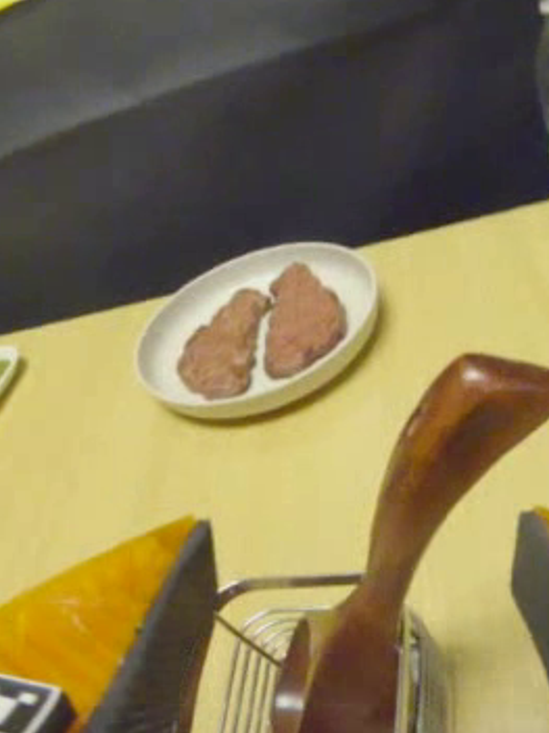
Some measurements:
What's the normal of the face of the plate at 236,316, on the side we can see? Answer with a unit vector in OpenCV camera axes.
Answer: (-0.41, -0.69, -0.60)
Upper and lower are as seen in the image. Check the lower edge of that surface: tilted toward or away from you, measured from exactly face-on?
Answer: toward me
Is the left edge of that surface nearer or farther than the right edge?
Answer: farther
